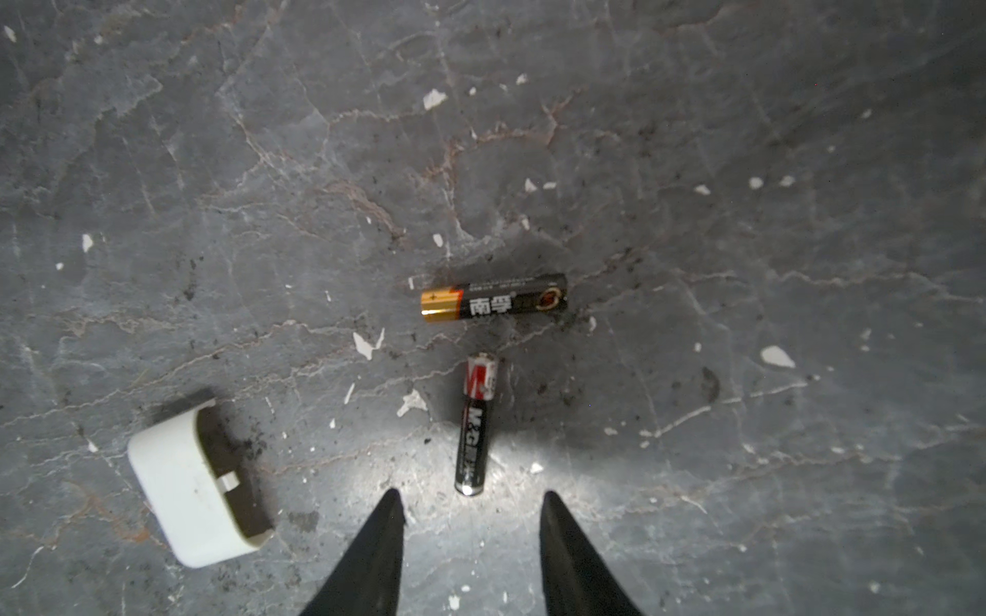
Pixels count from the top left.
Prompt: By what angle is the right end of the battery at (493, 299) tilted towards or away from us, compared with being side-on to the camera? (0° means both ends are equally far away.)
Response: towards by 5°

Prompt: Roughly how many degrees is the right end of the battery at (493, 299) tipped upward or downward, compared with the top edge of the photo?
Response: up by 6°

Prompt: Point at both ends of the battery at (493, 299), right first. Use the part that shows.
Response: (567, 290) and (421, 307)

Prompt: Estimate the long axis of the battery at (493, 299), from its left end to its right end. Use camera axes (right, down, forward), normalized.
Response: (0.99, -0.10, -0.09)

